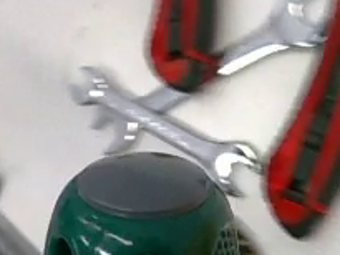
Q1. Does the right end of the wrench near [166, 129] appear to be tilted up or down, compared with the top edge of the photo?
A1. down

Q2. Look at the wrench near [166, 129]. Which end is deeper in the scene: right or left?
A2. the left end

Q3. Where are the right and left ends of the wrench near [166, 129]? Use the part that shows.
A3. [256, 179] and [74, 78]

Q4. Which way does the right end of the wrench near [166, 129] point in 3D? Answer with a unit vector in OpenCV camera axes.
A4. x=0.68, y=0.38, z=-0.63

